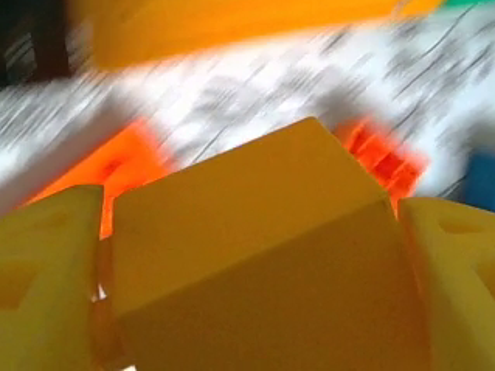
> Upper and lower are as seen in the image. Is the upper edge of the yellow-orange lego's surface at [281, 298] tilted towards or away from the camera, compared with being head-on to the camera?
towards
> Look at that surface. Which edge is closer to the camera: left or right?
left
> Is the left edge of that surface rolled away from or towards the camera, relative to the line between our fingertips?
towards
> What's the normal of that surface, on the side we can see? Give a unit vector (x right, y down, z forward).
x=0.27, y=0.40, z=-0.87
